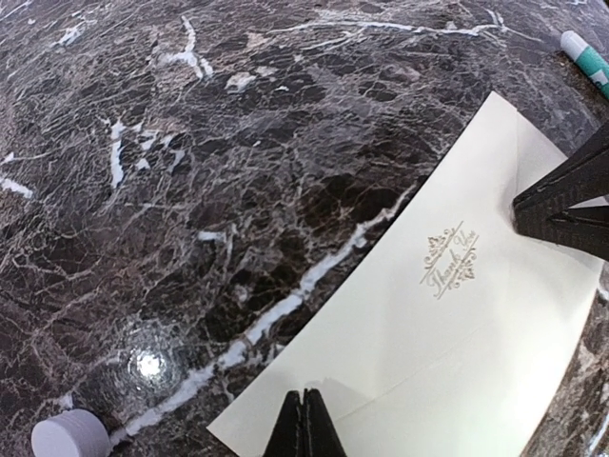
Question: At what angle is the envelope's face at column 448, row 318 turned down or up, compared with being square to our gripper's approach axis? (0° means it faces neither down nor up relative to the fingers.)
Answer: up by 44°

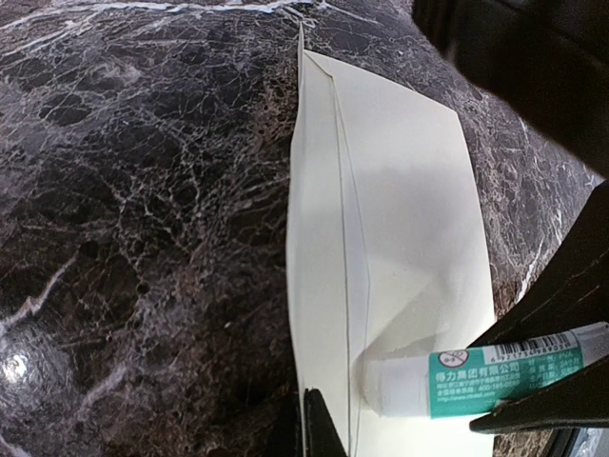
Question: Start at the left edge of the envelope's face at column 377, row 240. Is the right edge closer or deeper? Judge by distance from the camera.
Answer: deeper

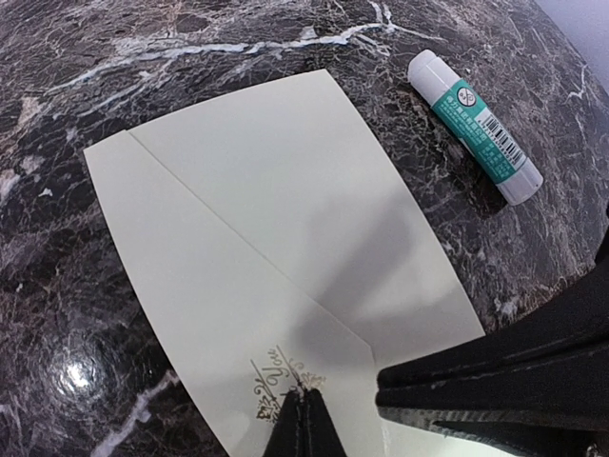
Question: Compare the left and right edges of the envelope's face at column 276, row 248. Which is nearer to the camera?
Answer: left

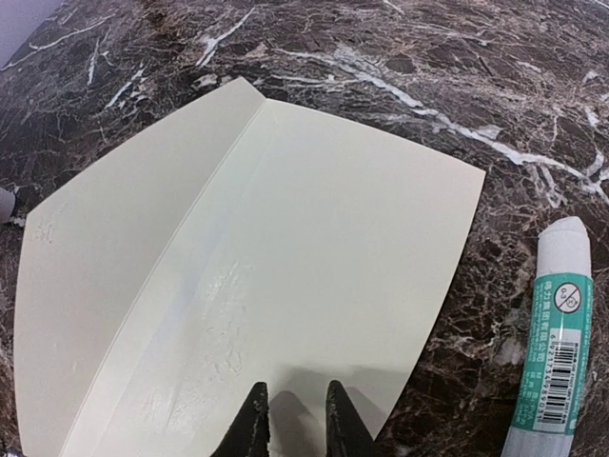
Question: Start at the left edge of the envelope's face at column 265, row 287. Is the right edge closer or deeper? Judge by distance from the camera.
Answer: closer

